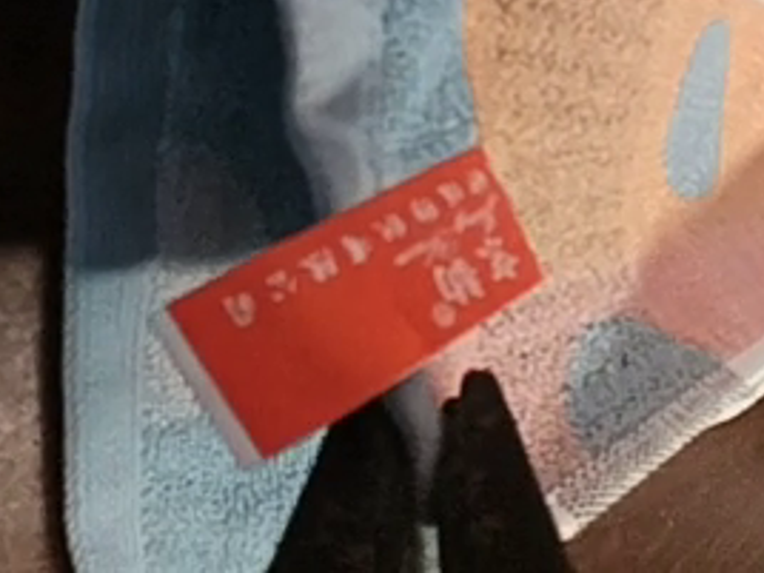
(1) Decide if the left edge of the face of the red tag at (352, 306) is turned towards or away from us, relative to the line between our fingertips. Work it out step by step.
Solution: Normal (right, down, forward): (0.35, -0.01, -0.94)
Line between the fingertips: (1.00, 0.01, -0.04)
Result: Towards us
